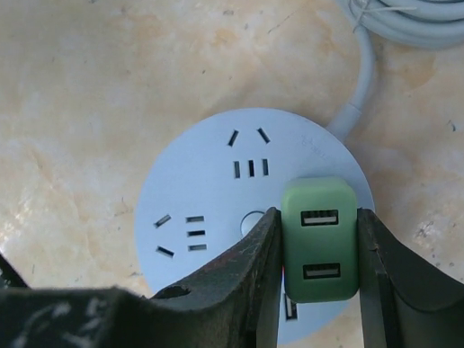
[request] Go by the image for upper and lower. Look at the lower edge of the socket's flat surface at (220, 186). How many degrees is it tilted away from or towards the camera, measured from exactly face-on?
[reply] Away by 4 degrees
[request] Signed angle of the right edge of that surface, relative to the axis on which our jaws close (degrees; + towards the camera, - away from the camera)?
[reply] 0
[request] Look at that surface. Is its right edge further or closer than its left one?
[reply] Closer
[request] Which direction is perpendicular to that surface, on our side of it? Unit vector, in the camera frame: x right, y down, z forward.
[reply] (-0.24, 0.04, -0.97)
